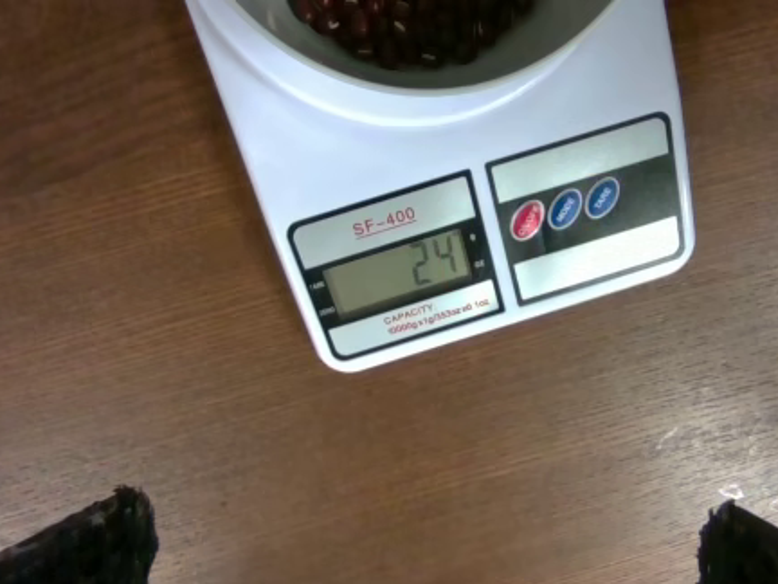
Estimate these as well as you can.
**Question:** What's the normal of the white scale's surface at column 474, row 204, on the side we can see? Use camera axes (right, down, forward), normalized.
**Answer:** (0.04, 0.28, -0.96)

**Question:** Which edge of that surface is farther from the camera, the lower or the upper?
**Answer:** Lower.

